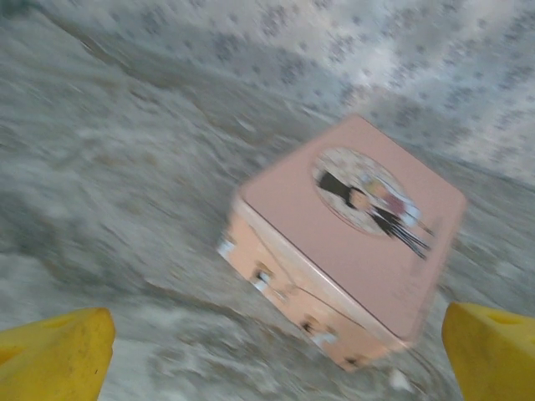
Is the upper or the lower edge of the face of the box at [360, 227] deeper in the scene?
The upper edge.

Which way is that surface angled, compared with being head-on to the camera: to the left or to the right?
To the right.

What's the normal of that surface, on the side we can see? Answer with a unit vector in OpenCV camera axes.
x=0.34, y=-0.61, z=-0.71

